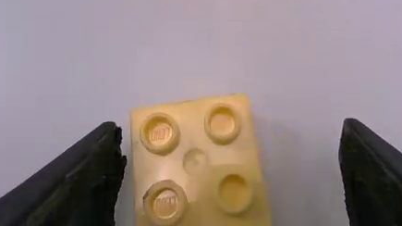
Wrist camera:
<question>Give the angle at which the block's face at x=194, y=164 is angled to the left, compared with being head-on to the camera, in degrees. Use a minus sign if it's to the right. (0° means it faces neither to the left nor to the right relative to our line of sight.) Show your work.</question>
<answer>Normal (right, down, forward): (-0.02, -0.20, -0.98)
Result: 2</answer>
